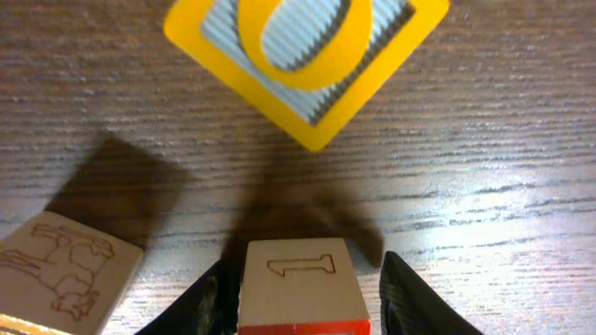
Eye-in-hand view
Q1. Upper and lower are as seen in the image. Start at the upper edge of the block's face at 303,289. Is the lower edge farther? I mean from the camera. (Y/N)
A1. N

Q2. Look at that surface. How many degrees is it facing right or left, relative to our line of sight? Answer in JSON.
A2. {"direction": "none", "degrees": 0}

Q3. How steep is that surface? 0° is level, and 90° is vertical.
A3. 89 deg

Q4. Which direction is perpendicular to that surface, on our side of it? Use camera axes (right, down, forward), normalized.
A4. [-0.01, -0.92, -0.39]

